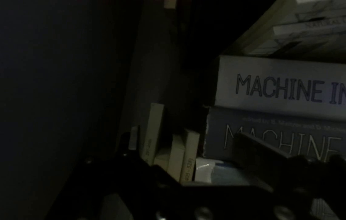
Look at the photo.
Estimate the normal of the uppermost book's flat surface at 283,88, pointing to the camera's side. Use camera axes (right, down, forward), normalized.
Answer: [0.02, -0.07, -1.00]
